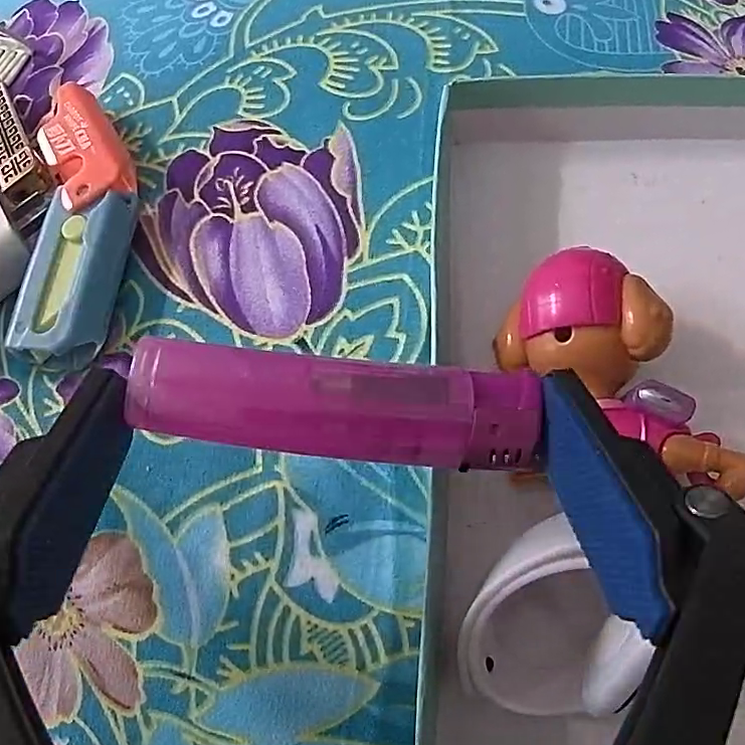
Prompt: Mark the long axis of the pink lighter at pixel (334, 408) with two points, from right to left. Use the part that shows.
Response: (541, 426) and (128, 376)

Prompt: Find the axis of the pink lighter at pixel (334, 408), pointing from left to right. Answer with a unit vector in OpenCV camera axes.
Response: (0.99, 0.11, 0.05)

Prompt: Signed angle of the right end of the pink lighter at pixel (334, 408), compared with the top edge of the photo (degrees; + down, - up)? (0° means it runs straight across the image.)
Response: 7

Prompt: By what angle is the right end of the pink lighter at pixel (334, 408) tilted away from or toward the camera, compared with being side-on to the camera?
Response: 0 degrees.

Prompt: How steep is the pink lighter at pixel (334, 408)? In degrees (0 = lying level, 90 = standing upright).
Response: 11 degrees.

